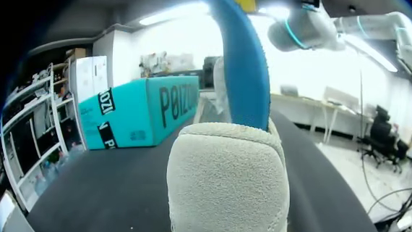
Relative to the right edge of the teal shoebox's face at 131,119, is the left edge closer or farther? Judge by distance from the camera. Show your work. Normal (right, down, forward): [-0.19, 0.25, -0.95]
Result: Farther
